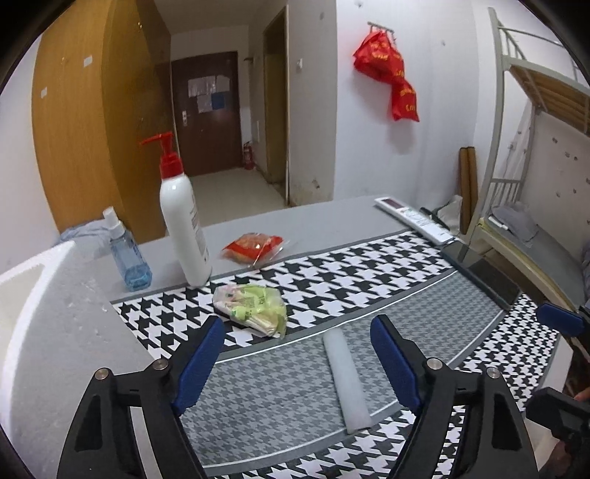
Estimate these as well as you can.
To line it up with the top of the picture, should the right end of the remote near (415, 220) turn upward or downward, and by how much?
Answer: Turn it up by 33 degrees
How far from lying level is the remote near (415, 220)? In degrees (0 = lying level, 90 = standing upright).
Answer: 1 degree
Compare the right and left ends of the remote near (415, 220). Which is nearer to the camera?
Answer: Right
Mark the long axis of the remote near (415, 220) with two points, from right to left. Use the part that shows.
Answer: (453, 246) and (376, 196)
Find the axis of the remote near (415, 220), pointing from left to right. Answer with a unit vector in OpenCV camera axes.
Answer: [0.41, 0.49, -0.77]
